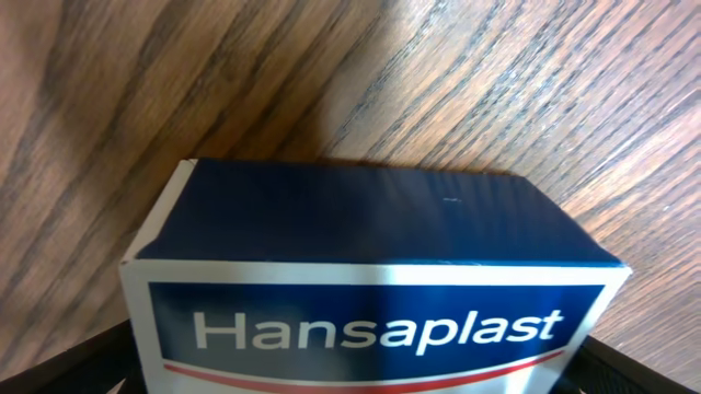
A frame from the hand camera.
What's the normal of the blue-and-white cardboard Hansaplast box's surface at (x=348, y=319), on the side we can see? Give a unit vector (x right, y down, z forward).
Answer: (0.14, 0.48, -0.87)
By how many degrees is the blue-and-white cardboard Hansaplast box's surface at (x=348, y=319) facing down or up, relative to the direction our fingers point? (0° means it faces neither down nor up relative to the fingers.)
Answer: 3° down
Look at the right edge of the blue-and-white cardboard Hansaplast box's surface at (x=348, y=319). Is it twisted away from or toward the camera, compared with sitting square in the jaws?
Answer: Away
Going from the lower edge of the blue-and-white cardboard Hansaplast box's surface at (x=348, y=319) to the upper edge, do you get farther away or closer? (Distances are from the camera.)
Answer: Closer
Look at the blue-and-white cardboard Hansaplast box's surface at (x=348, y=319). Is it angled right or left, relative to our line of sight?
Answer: Right
